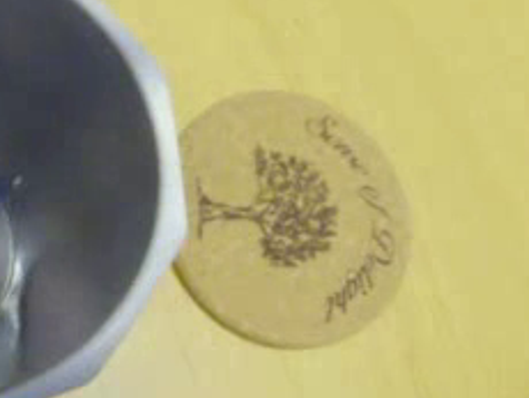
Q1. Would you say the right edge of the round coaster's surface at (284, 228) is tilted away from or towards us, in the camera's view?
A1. away from us

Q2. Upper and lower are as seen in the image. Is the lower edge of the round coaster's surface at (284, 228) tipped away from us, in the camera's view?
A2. no

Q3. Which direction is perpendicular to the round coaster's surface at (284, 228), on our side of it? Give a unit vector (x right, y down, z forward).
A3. (0.47, -0.29, -0.83)

